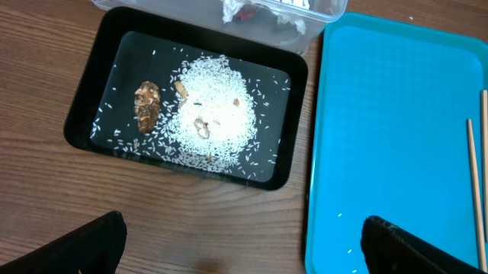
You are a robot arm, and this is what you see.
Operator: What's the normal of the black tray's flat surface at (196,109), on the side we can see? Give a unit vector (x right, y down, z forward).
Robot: (0.13, -0.15, -0.98)
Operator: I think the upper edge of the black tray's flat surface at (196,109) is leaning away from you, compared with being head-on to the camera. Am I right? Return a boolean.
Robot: true
